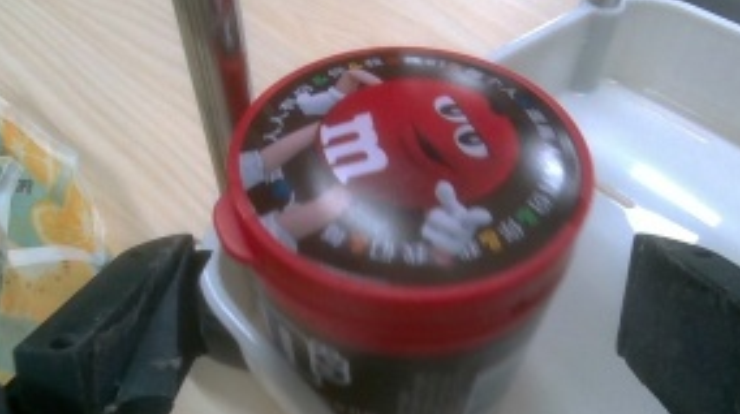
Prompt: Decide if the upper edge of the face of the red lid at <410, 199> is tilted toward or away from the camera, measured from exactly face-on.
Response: away from the camera

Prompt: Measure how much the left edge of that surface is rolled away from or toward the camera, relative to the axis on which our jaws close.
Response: 2° away from the camera

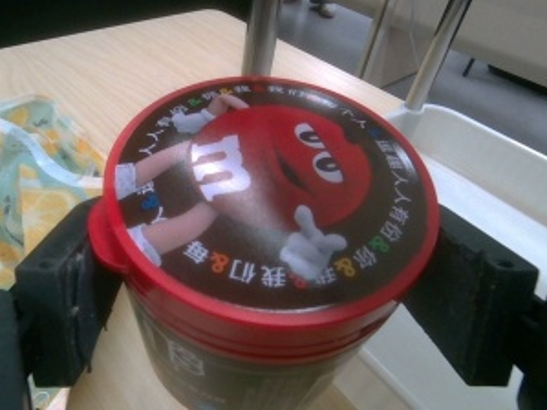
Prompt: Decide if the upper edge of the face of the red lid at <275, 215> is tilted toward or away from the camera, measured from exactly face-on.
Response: away from the camera

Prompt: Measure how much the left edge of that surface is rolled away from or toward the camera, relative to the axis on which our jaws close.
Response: 3° toward the camera

